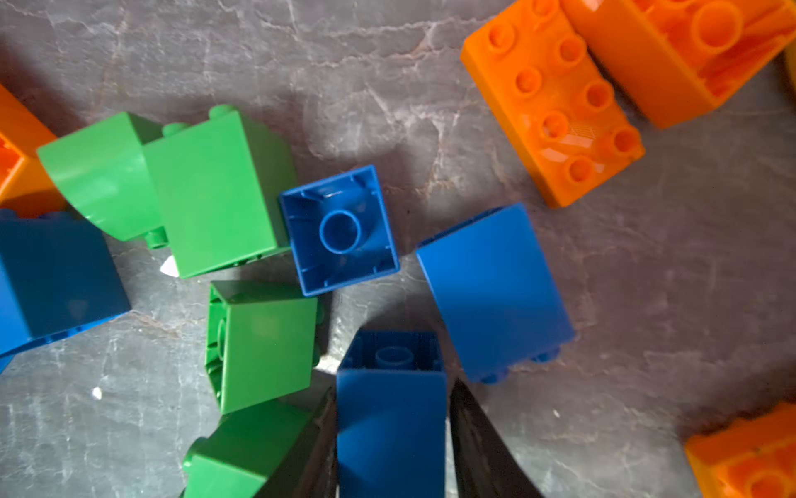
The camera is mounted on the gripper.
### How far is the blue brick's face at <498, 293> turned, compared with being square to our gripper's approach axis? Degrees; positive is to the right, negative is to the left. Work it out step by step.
Normal (right, down, forward): [-0.05, 0.08, -1.00]
Fingers: [-0.03, -0.47, 0.88]
Result: -5

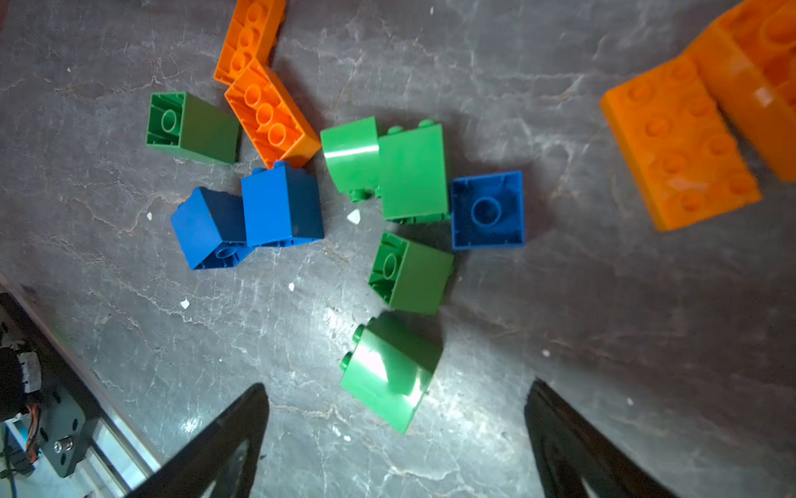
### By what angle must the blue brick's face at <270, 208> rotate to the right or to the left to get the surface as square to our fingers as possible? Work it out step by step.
Normal (right, down, forward): [-0.29, 0.00, -0.96]
Fingers: [-0.03, -0.47, 0.88]
Result: Turn it to the right by 20 deg

